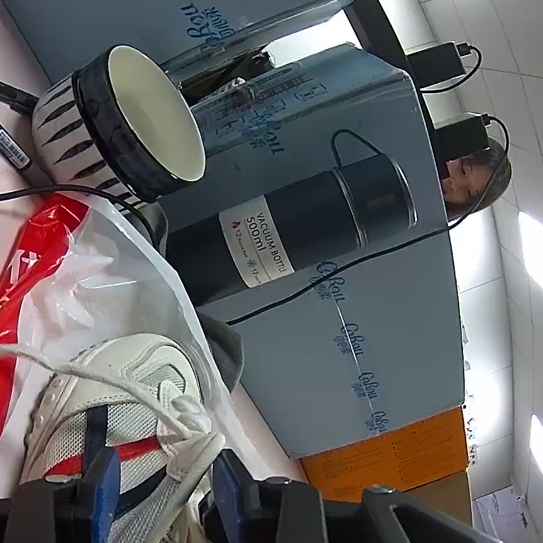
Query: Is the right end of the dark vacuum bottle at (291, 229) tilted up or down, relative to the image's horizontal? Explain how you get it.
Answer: Ends: right (408, 186); left (174, 276)
Result: up
